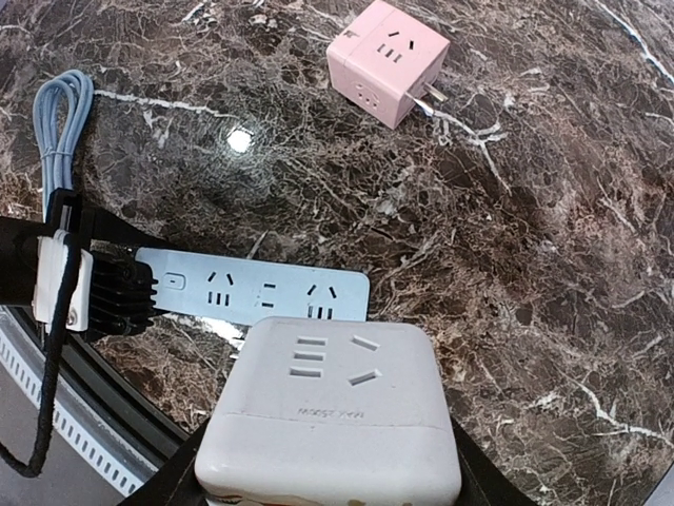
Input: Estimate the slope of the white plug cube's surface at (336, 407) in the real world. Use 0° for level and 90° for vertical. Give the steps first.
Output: Normal (right, down, forward): [0.06, -0.90, -0.43]
Up: [-0.06, -0.03, -1.00]
Result: 64 degrees
